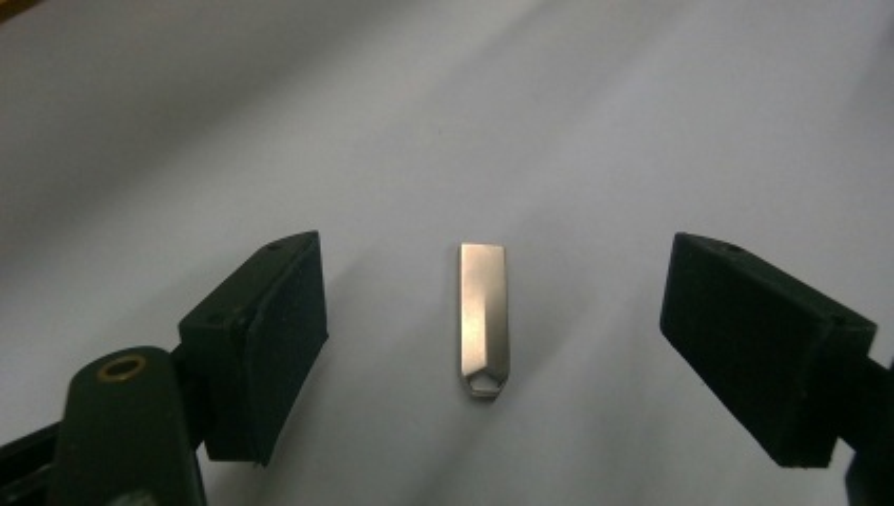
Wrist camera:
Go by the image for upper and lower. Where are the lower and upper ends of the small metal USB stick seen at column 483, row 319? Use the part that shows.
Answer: column 487, row 399 and column 480, row 242
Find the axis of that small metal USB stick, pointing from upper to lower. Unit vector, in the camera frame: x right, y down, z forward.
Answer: (0.01, 0.93, -0.37)
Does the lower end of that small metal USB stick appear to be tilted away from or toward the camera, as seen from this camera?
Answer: Toward.
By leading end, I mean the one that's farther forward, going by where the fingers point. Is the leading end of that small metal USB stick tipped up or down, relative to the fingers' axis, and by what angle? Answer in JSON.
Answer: {"direction": "up", "degrees": 51}
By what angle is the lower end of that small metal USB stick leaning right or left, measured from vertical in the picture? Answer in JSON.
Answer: {"direction": "right", "degrees": 2}
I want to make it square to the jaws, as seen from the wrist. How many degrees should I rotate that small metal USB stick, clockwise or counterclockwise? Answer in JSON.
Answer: {"turn": "clockwise", "degrees": 1}
